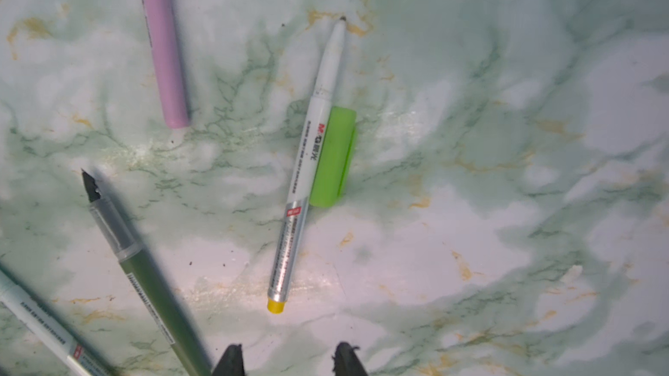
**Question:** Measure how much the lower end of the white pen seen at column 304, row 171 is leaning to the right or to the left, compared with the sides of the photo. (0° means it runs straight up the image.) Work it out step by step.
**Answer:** Ends: lower column 273, row 313; upper column 340, row 16
Result: 13° to the left.

